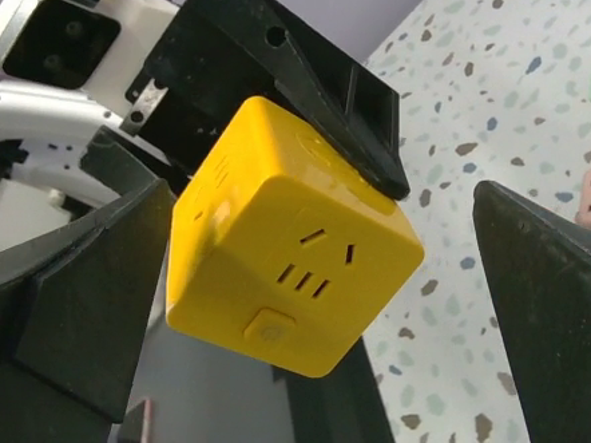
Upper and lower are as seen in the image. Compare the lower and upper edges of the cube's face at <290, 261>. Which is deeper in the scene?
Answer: The lower edge
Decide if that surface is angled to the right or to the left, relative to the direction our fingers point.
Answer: To the right
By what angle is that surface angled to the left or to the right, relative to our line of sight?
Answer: To the right by 9 deg
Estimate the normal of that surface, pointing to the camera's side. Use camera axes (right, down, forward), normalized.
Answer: (0.14, 0.52, -0.84)
